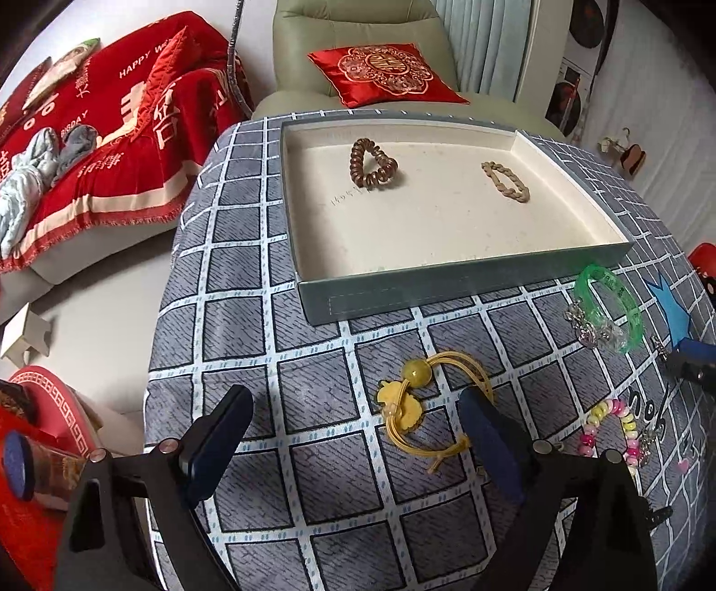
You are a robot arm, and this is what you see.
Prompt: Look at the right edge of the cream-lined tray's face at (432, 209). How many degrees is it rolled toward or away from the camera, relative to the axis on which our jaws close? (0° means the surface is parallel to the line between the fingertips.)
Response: 1° away.

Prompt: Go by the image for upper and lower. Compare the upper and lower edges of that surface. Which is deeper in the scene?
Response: Upper.

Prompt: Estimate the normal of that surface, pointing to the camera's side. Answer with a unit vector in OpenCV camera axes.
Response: [0.04, -0.58, -0.81]

